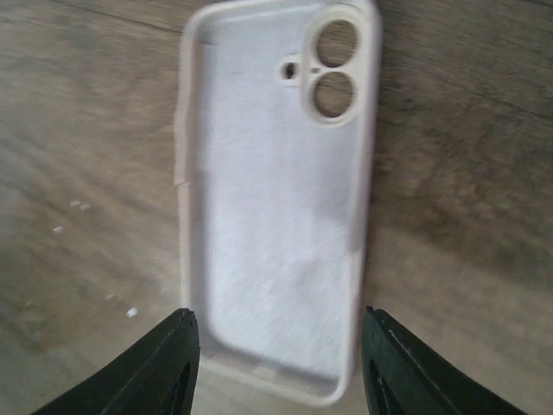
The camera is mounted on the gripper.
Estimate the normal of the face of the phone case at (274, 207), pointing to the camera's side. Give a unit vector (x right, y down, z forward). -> (-0.42, 0.14, -0.90)
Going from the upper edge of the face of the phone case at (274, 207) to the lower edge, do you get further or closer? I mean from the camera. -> further
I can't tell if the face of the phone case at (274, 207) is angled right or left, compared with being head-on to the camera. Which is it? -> left
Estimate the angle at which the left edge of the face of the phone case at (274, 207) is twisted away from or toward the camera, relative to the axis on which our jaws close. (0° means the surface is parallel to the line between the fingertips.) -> away by 24 degrees
